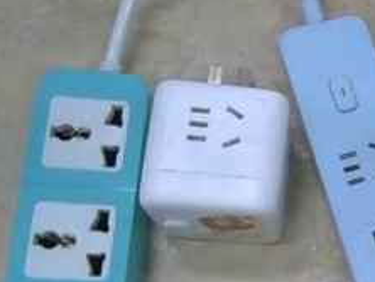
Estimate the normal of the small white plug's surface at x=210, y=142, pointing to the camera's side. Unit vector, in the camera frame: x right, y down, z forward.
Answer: [-0.14, -0.35, -0.93]
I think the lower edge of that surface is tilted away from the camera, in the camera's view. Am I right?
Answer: nope
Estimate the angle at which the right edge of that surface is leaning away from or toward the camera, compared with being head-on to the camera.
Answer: 7° toward the camera
